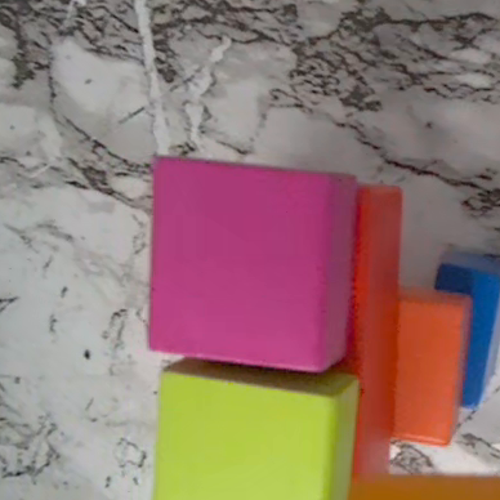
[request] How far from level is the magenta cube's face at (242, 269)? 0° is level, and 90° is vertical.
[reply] 1°
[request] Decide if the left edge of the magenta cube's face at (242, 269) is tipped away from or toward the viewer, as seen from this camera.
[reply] away from the viewer
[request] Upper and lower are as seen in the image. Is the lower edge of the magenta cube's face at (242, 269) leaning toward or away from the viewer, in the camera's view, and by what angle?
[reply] away from the viewer by 6°
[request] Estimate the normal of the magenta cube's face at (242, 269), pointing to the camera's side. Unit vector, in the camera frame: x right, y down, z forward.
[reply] x=-0.37, y=0.07, z=-0.93
